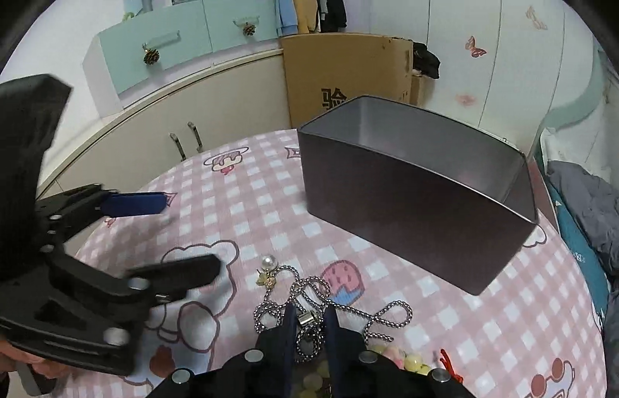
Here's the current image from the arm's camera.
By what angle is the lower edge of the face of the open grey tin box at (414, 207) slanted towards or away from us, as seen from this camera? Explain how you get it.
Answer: Normal (right, down, forward): (-0.59, 0.56, -0.58)
Result: Away from us by 36°
